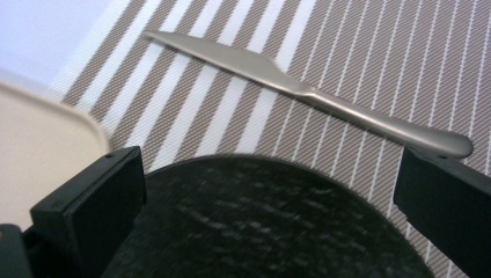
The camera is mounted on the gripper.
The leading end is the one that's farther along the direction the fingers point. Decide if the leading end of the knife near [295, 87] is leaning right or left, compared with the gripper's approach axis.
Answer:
left
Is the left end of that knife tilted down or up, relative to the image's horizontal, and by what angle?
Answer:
up by 23°
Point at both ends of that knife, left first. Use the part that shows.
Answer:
[146, 24] and [466, 160]
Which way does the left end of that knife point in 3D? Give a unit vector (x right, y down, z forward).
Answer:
(-0.89, -0.42, 0.15)
